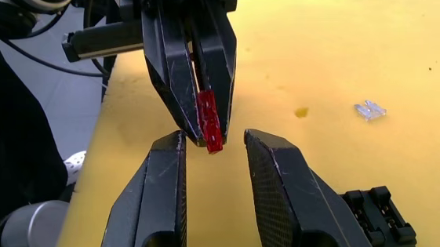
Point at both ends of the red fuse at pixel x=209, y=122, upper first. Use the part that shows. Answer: x=202, y=91 and x=216, y=153
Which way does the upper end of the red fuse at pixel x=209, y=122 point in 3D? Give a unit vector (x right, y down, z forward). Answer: (-0.21, -0.83, 0.51)
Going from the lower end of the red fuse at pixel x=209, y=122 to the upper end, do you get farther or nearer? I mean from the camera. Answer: Farther.
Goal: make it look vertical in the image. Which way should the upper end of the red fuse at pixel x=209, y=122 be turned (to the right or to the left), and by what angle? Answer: Turn it right by 13 degrees.
